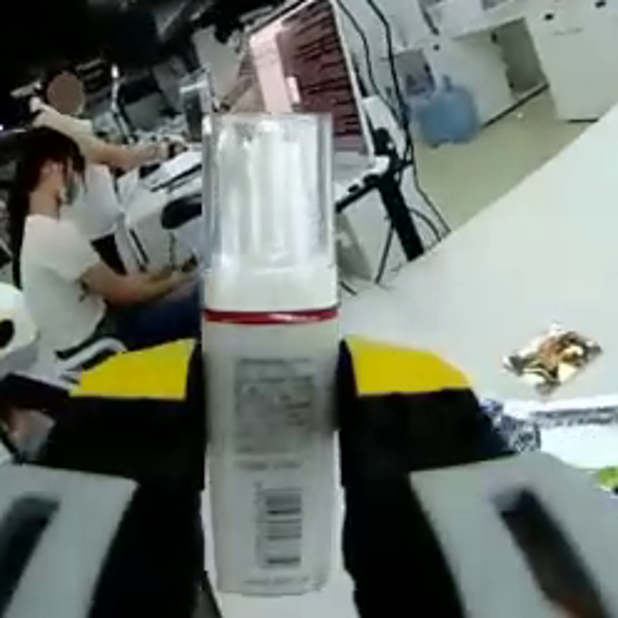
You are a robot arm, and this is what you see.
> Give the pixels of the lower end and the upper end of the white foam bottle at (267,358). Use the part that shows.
(274,594) and (262,115)
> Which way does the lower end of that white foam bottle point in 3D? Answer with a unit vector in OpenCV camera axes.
[0.01, 0.96, 0.28]
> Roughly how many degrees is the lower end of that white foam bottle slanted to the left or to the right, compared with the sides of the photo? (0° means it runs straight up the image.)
right by 2 degrees
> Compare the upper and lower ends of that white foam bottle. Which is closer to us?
upper
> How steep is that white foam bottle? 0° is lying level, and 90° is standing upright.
65 degrees
